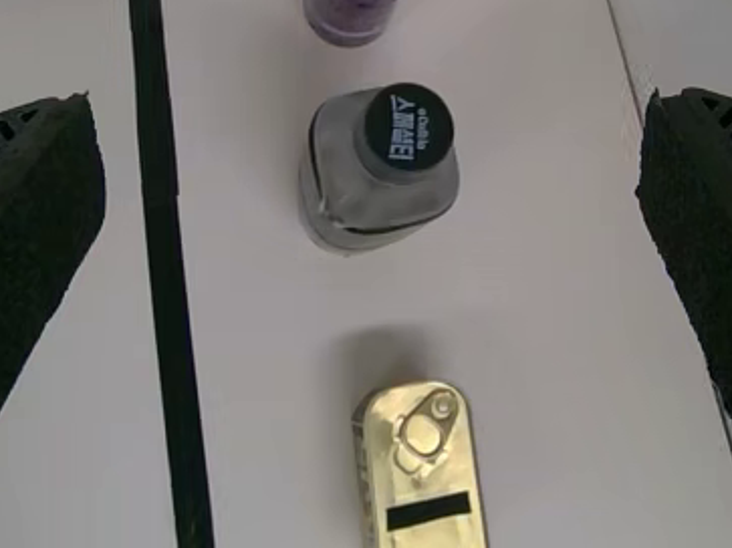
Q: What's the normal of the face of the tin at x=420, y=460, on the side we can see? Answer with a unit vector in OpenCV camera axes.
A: (0.16, -0.07, -0.99)
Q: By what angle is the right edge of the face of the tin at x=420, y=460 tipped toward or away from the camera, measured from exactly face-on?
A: away by 13°
